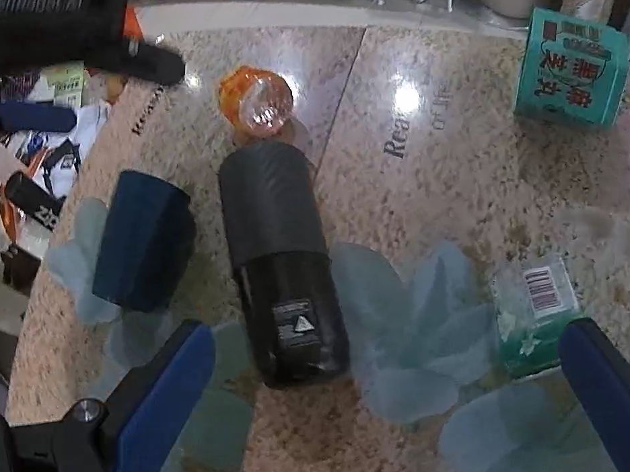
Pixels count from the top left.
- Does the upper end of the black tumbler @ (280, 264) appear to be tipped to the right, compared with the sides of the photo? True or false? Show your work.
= Ends: upper (262, 141); lower (305, 385)
Result: False.
